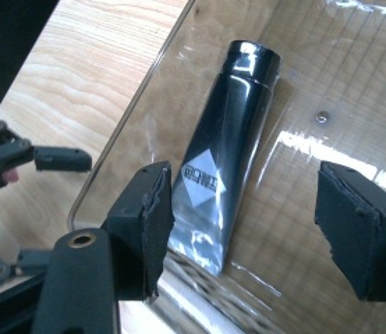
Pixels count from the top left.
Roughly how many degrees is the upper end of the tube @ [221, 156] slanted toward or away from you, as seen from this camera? 5 degrees toward
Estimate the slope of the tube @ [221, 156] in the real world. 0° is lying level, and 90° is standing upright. 11 degrees
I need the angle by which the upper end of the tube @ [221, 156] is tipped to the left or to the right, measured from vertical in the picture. 17 degrees right
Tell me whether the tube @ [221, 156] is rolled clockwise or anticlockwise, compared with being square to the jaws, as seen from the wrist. clockwise
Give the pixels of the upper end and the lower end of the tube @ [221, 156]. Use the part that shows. [256, 43] and [187, 266]
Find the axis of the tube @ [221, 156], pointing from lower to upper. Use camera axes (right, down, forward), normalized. [0.28, -0.95, -0.14]
